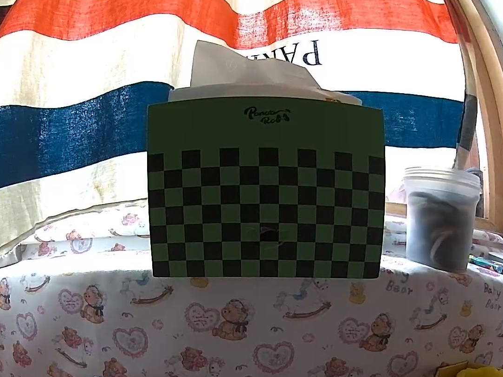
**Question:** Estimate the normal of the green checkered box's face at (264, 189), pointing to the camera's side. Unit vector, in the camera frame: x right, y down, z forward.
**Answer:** x=0.01, y=-0.03, z=-1.00

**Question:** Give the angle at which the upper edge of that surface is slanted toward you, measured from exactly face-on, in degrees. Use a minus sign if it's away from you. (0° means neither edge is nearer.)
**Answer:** -1

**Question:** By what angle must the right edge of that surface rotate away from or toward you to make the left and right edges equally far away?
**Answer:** Turn it toward me by 3 degrees

